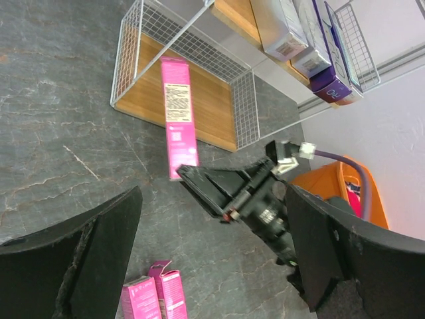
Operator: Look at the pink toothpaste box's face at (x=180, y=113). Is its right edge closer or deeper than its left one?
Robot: deeper
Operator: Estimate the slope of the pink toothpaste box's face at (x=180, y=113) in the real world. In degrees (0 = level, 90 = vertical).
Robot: 30°
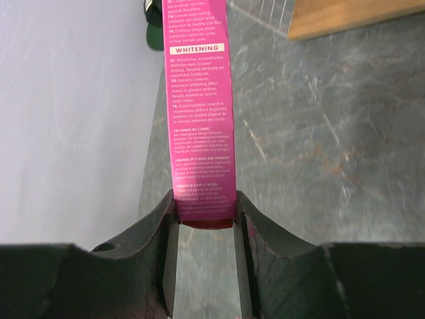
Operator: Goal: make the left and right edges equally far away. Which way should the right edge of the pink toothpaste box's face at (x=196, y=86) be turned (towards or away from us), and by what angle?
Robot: turn it 4° away from us
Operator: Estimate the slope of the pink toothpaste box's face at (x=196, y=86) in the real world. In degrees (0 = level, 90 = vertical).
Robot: 57°
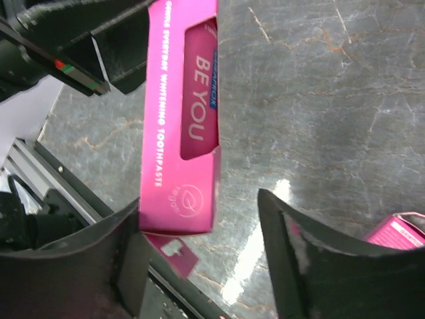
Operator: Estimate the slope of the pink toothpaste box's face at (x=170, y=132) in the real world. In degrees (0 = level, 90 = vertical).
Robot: 24°
